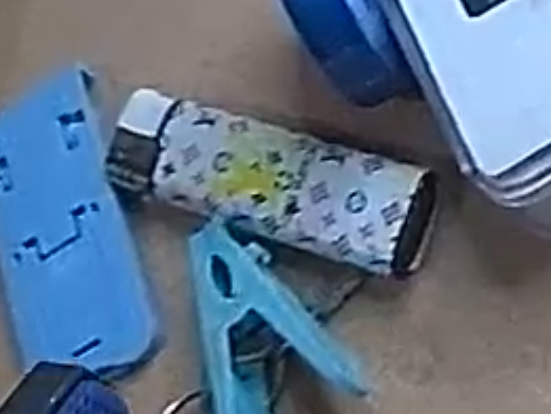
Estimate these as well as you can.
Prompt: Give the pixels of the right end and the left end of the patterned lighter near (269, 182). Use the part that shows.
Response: (429, 233) and (111, 128)

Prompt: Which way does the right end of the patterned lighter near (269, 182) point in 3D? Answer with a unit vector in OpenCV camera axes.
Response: x=0.76, y=0.25, z=-0.60

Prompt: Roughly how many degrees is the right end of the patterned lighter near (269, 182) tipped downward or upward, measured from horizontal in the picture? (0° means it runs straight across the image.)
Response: downward by 18 degrees

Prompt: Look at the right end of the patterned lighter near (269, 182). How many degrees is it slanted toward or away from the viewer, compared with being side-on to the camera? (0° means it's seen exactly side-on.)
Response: toward the viewer by 38 degrees

